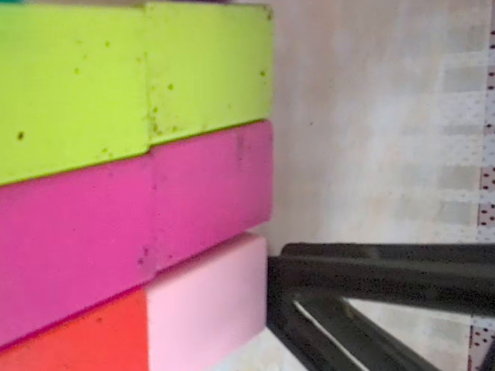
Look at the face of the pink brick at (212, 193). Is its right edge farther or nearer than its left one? farther
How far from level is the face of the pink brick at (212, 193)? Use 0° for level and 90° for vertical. 0°
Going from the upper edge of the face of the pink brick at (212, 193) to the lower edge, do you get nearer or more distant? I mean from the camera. more distant
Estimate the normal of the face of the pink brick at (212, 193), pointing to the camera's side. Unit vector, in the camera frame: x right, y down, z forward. (0.90, 0.08, -0.42)
